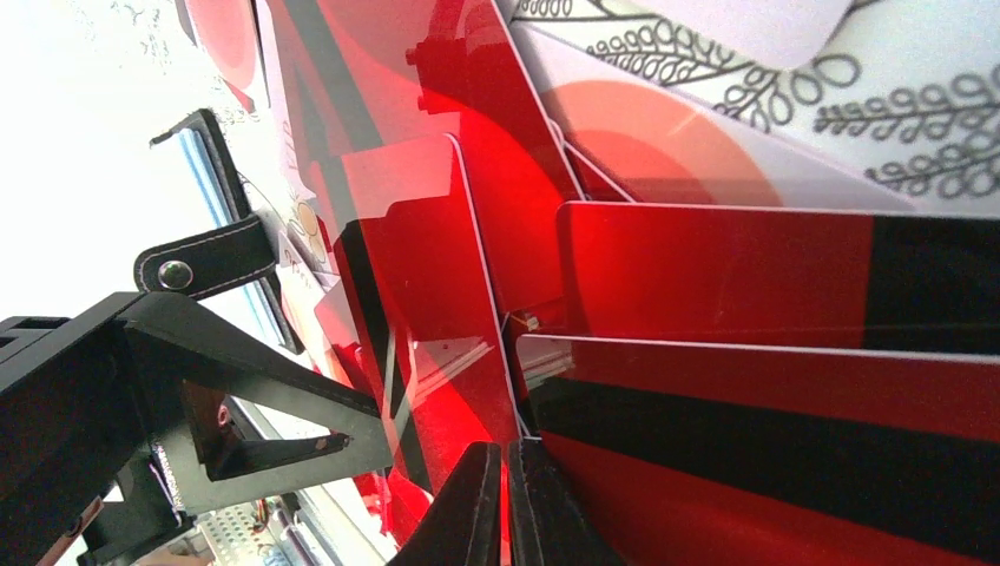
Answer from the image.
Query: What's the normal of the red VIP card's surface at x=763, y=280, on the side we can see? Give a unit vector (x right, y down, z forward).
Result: (-0.71, 0.29, -0.64)
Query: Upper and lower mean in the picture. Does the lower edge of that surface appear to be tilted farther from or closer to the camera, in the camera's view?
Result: farther
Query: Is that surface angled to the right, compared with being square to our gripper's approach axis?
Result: no
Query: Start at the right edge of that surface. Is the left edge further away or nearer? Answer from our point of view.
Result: further away
